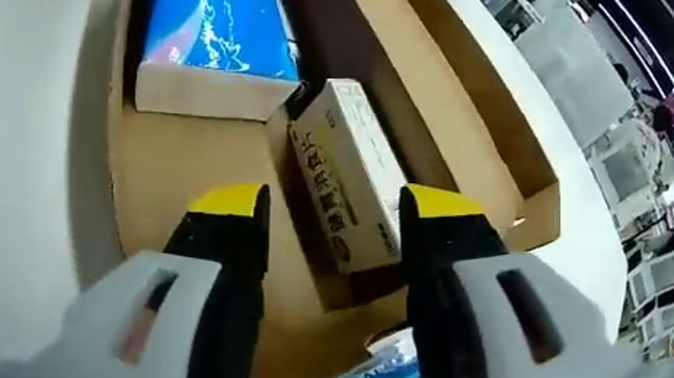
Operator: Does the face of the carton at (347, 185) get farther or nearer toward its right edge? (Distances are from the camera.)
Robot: nearer
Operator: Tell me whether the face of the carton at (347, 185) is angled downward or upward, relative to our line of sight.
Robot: down
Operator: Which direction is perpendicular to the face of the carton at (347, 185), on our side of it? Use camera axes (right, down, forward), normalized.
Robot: [-0.77, 0.17, -0.62]
